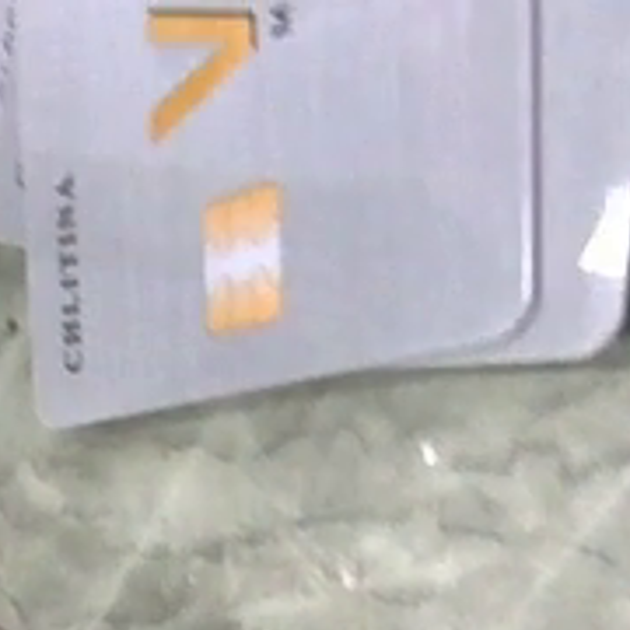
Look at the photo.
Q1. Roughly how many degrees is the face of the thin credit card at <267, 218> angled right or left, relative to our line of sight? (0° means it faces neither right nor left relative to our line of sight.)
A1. left by 41 degrees

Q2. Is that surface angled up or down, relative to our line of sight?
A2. up

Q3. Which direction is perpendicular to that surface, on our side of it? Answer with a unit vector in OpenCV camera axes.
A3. x=-0.63, y=-0.09, z=-0.77

